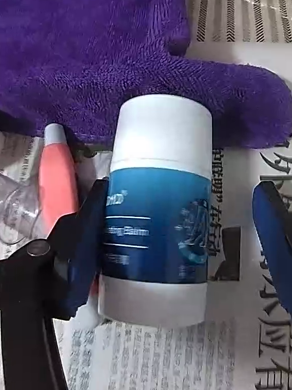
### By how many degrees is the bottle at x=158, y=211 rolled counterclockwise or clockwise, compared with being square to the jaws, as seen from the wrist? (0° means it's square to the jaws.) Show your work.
Ends: upper x=163, y=94; lower x=155, y=327
Axis, lower to upper (right, down, forward): x=0.05, y=-0.98, z=0.20
Fingers: x=0.11, y=-0.51, z=0.85
Result: Clockwise by 1 degree.

